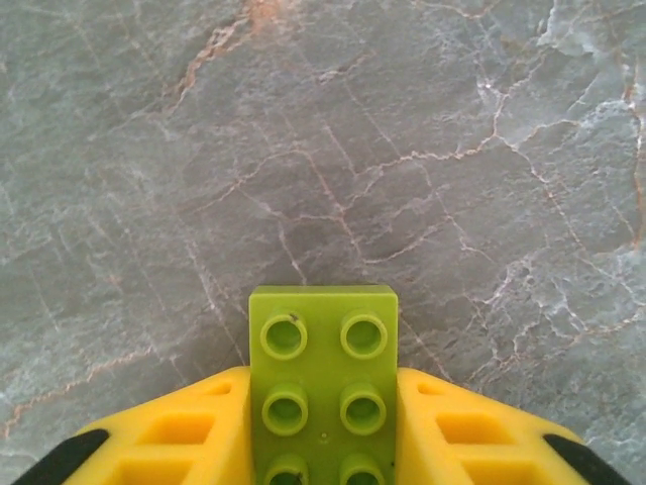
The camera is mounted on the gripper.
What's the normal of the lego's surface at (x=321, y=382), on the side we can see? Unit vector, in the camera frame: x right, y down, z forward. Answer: [0.00, 0.05, -1.00]
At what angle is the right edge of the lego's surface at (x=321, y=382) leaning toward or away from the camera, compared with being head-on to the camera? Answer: 0 deg
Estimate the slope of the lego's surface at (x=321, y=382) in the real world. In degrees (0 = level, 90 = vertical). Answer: 2 deg
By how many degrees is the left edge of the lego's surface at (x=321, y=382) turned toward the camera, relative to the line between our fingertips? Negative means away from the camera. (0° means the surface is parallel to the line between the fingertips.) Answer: 1
